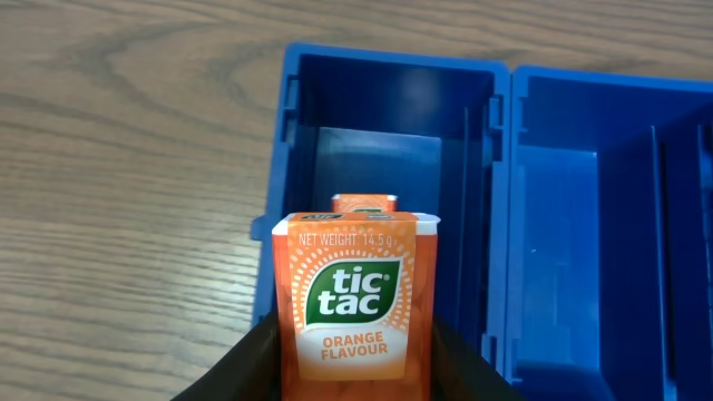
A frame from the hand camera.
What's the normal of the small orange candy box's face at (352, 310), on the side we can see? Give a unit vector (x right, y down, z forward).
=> x=0.05, y=0.10, z=-0.99
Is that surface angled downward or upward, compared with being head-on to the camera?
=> down
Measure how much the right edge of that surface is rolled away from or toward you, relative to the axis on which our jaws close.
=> away by 5°
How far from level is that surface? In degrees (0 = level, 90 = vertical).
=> 16°
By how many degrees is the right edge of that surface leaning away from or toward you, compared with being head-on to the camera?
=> away by 2°
